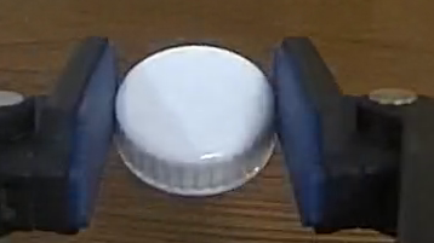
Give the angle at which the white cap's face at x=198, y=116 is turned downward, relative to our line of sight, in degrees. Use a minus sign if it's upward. -34
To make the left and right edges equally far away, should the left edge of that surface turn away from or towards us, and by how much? 0°
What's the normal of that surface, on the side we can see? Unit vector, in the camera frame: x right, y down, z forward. x=0.02, y=-0.56, z=-0.83
